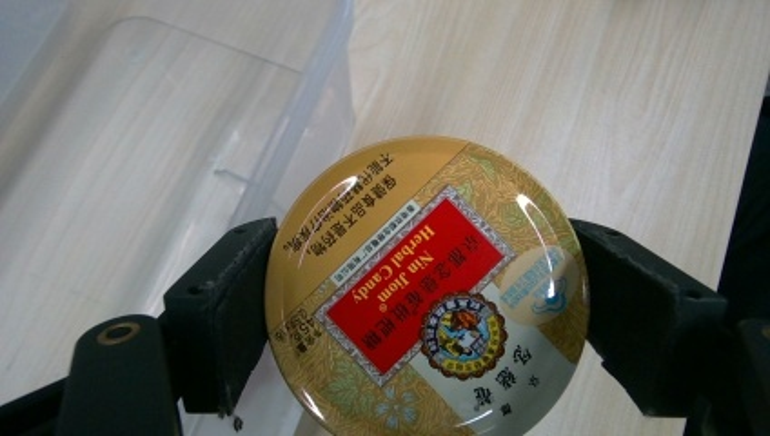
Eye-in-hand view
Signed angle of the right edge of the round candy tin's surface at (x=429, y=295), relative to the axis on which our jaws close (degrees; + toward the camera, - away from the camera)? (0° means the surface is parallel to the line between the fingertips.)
0
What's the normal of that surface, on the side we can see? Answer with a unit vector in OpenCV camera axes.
x=0.00, y=-0.12, z=-0.99
